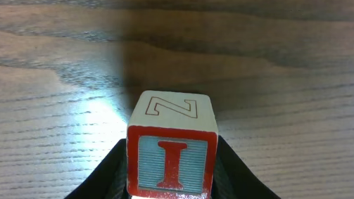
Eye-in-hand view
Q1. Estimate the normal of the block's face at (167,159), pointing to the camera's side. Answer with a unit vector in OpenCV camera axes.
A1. (0.01, 0.36, -0.93)

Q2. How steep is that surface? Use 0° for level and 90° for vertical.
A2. 3 deg

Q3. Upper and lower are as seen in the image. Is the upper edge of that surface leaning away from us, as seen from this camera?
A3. no

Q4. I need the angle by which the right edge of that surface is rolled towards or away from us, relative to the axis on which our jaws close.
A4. 2 deg towards us

